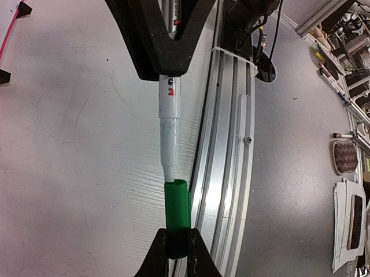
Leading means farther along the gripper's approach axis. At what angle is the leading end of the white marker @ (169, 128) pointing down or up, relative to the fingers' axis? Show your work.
Ends: upper (169, 75); lower (169, 182)
Axis, lower to upper (right, down, forward): [0.00, -0.99, -0.11]
Fingers: [-0.02, -0.45, 0.90]
Result: 70° up.
